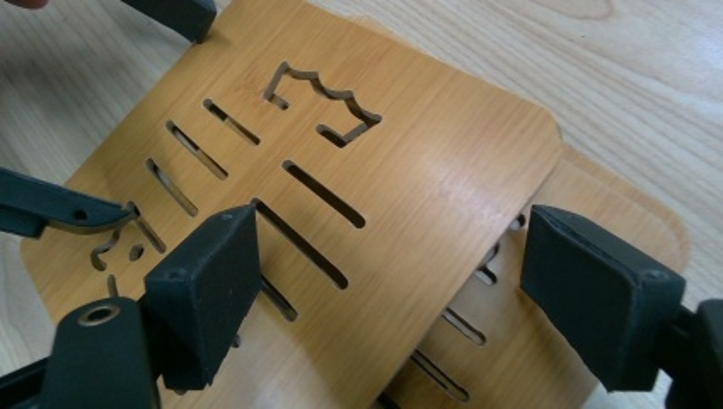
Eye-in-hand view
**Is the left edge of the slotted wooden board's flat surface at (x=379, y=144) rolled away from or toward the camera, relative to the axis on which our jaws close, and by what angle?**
Away by 14 deg.

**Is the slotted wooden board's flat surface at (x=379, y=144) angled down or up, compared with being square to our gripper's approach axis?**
Up.

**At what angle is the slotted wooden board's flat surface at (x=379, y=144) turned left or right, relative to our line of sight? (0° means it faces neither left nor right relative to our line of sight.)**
Left by 12 deg.

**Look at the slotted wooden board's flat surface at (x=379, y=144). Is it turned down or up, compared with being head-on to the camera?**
Up.

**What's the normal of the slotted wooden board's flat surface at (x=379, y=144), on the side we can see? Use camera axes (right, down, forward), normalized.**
[-0.23, -0.28, -0.93]

